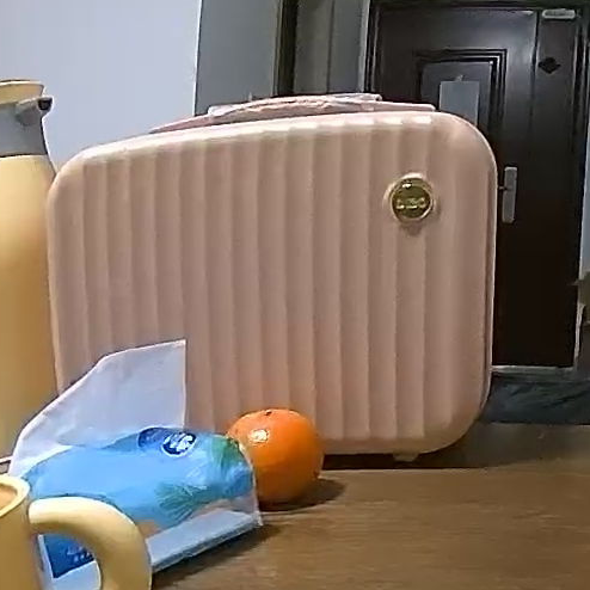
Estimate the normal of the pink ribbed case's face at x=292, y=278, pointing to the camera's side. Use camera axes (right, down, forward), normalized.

x=-0.23, y=0.09, z=-0.97

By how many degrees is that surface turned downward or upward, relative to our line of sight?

4° down

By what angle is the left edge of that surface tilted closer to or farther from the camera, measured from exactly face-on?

14° farther

